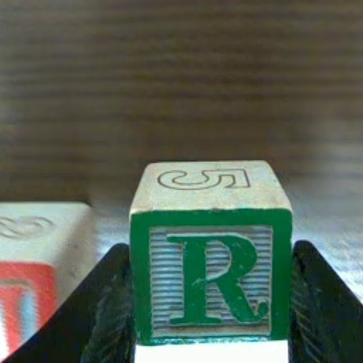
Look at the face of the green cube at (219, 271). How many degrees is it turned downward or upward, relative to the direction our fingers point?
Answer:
20 degrees upward
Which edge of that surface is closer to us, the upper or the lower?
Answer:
the upper edge
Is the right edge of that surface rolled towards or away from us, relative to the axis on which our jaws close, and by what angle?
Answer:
0 degrees
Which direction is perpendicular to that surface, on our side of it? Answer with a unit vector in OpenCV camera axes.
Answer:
[-0.04, 0.25, -0.97]
